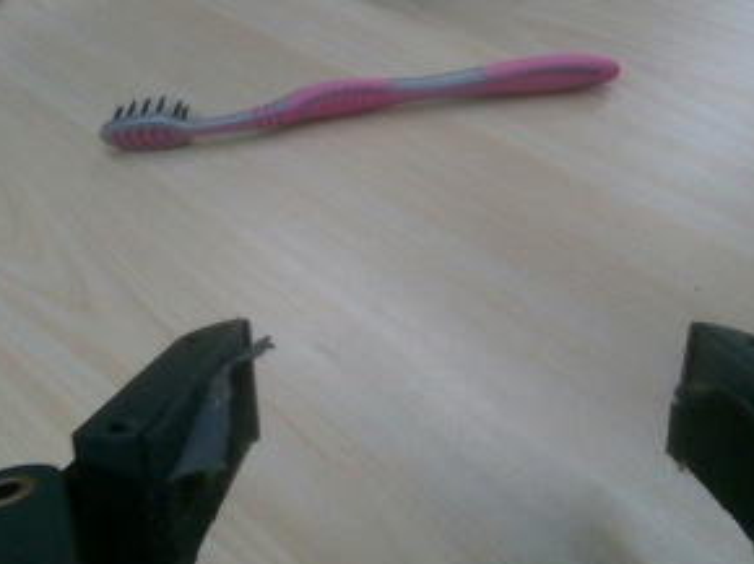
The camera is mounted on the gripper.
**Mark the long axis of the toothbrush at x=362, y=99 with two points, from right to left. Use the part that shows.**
x=617, y=61 and x=101, y=139

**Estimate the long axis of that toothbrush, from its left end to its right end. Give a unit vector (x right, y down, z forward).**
x=0.99, y=-0.14, z=-0.09

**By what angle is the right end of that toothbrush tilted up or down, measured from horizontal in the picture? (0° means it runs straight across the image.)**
up by 9°

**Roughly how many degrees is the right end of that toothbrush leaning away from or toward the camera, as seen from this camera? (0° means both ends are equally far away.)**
toward by 4°

